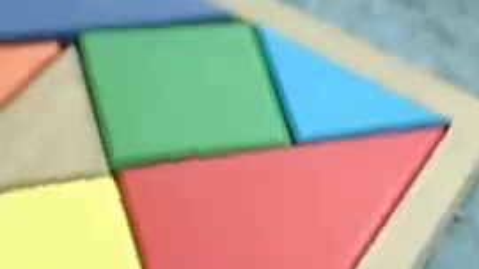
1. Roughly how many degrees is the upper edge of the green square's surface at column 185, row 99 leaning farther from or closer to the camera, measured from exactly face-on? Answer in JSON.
{"direction": "farther", "degrees": 43}
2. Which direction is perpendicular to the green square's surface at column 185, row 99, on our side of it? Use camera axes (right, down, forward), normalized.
x=-0.06, y=-0.65, z=-0.76
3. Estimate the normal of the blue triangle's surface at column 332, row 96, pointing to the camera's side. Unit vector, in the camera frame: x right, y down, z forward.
x=-0.04, y=-0.66, z=-0.75
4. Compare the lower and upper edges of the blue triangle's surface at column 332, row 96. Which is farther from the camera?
Upper.
